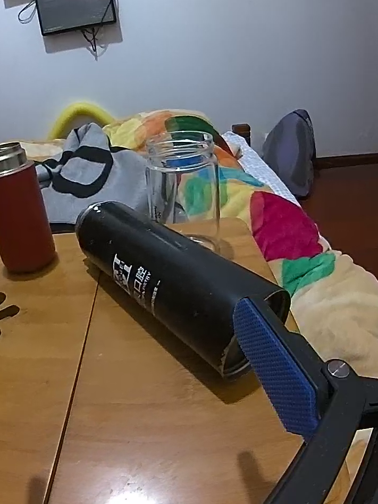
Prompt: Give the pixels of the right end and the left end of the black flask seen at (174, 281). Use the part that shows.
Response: (261, 354) and (85, 207)

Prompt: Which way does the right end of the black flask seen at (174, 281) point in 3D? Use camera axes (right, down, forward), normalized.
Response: x=0.64, y=0.44, z=-0.63

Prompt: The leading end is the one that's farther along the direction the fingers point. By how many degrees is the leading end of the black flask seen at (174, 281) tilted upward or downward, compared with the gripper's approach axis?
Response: 7° upward

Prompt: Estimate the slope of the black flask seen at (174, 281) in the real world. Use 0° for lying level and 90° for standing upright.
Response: 3°

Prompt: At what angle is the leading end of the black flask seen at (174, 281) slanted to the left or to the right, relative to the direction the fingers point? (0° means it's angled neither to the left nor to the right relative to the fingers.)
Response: 25° to the left

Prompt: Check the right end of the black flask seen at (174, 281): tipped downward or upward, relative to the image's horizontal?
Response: Downward

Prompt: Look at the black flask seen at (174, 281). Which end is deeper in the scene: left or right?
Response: The left end

